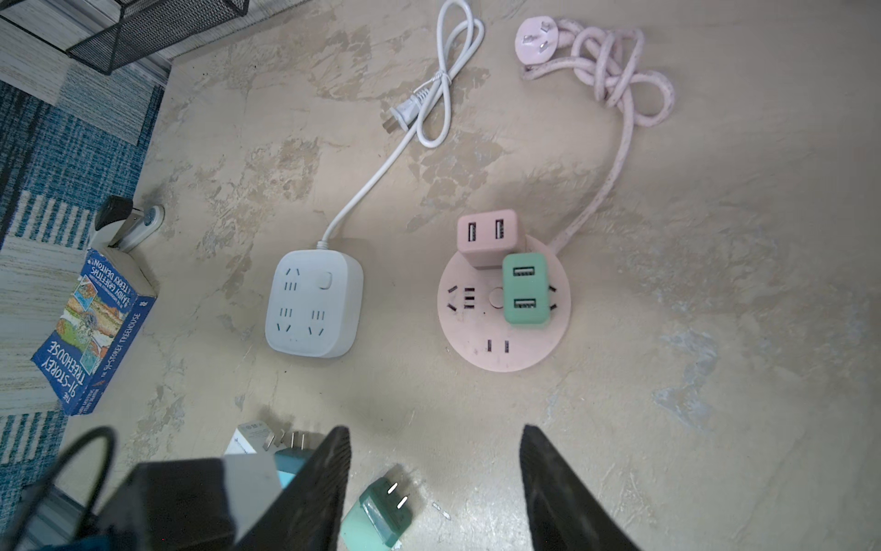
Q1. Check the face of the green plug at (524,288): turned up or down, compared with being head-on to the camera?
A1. Up

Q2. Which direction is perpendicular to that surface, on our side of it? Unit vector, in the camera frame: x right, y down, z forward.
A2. x=-0.33, y=-0.19, z=-0.93

